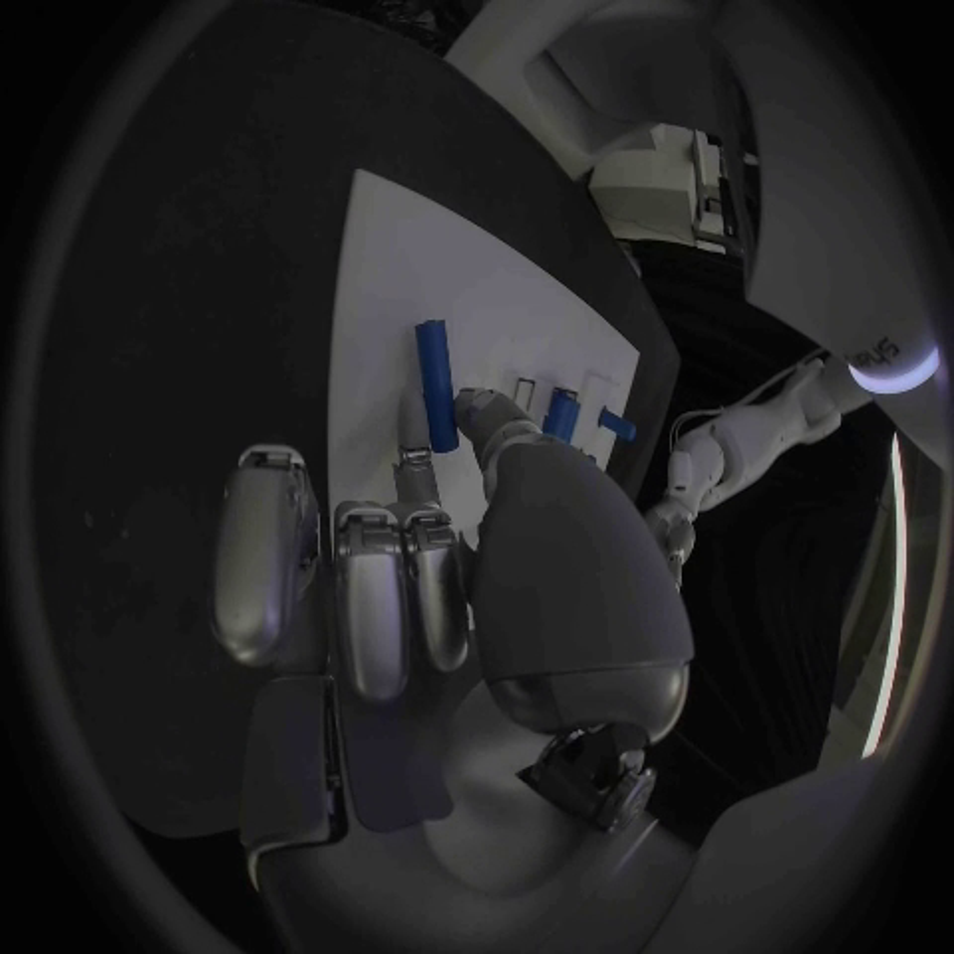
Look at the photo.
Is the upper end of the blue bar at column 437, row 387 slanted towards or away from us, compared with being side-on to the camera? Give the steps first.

Ends: upper column 430, row 320; lower column 444, row 452
Axis, lower to upper (right, down, forward): (-0.09, -0.91, -0.41)
Result: towards us

